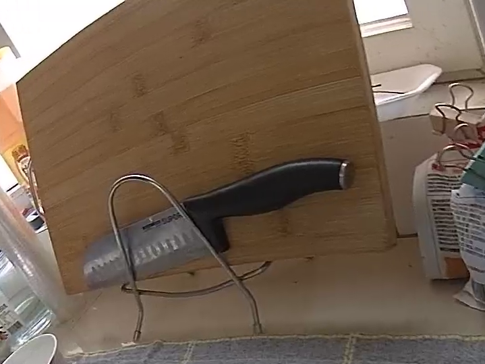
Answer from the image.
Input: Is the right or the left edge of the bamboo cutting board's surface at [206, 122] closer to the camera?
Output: right
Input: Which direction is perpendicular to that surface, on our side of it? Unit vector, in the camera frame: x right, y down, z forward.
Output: x=-0.57, y=0.09, z=-0.81
